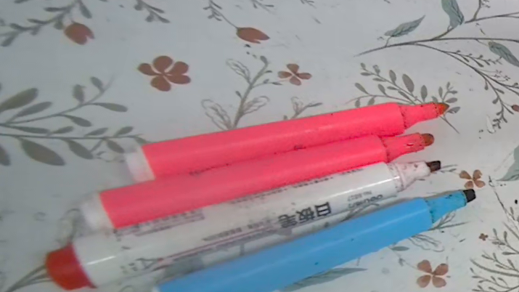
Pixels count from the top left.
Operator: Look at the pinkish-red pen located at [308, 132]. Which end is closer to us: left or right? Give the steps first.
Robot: Ends: left [127, 166]; right [447, 107]
Axis, right to left (right, down, forward): (-0.96, 0.27, -0.11)
Result: left
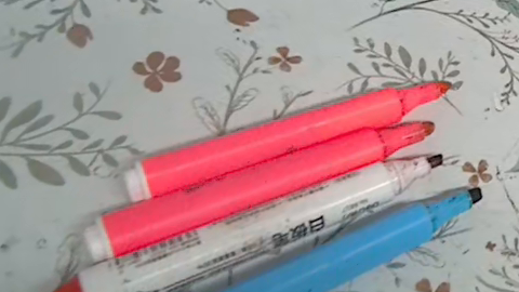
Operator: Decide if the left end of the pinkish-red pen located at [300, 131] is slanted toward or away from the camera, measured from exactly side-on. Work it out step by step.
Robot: Ends: left [126, 183]; right [448, 87]
Axis, right to left (right, down, forward): (-0.94, 0.28, -0.17)
Result: toward
